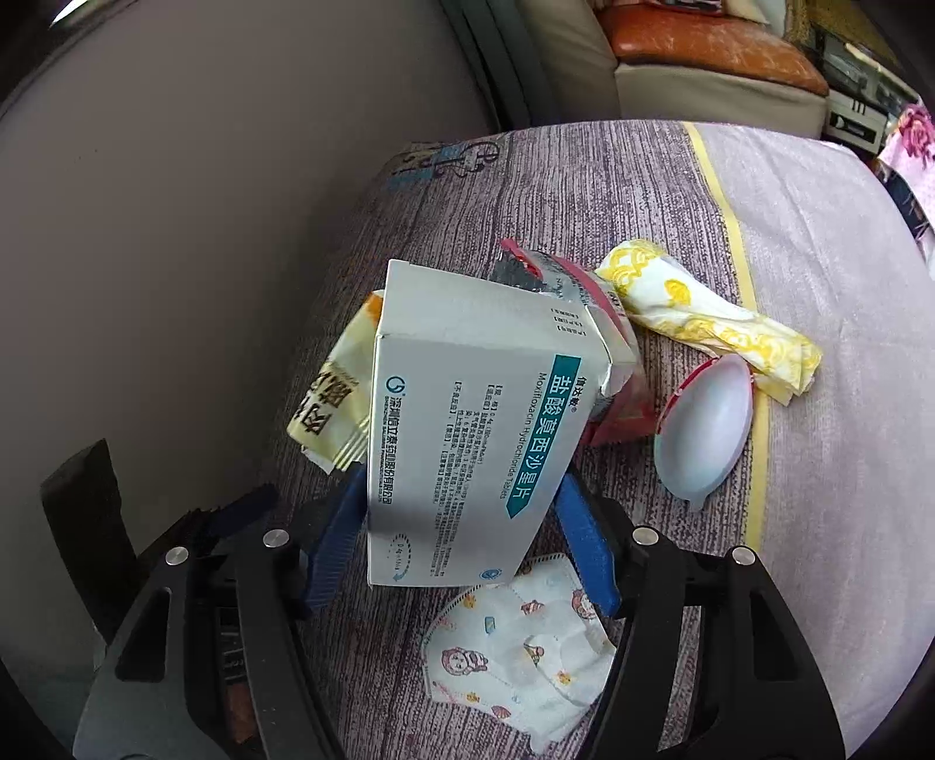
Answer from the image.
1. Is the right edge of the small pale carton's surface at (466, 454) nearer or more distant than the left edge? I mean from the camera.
more distant
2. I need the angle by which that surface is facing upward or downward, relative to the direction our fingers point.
14 degrees downward
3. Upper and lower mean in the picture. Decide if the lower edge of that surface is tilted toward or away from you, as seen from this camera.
away from me
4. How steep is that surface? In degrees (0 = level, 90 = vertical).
58 degrees
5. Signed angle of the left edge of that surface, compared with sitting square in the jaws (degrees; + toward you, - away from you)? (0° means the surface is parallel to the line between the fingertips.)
8
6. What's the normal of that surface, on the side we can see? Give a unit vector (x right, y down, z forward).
x=0.15, y=0.48, z=-0.86
